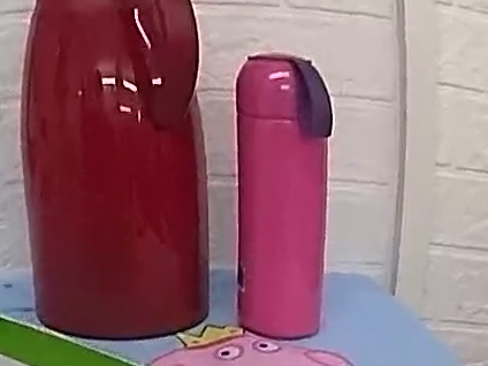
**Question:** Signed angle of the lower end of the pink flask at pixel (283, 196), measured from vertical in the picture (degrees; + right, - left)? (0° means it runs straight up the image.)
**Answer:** 1

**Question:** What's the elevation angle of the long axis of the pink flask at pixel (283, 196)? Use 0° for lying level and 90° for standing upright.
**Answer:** 88 deg

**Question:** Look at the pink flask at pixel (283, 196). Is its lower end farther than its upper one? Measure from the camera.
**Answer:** yes

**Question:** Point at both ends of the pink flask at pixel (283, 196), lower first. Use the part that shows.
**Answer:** (281, 340) and (275, 53)

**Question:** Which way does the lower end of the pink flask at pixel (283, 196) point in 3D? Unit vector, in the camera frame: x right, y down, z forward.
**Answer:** [0.01, 0.98, 0.20]

